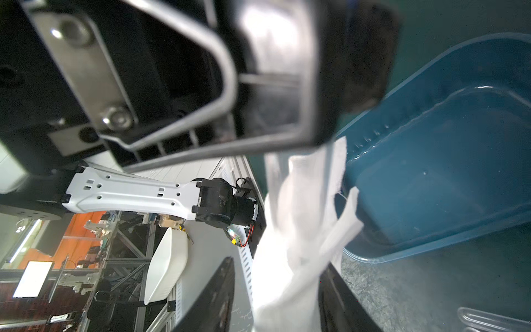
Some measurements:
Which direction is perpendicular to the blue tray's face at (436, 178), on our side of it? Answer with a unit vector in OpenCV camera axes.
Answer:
(-0.74, -0.31, -0.60)
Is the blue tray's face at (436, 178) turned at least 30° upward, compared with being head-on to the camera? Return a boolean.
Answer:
False
